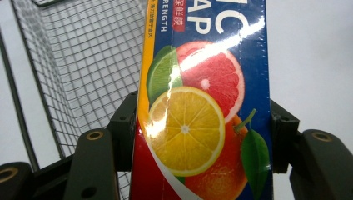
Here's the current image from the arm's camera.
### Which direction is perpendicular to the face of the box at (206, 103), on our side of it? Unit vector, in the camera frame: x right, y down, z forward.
x=-0.02, y=-0.20, z=-0.98

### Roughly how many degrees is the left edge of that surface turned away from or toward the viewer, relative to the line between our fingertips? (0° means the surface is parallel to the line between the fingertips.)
1 degree away.

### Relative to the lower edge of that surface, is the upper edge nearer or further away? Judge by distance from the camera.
Further away.

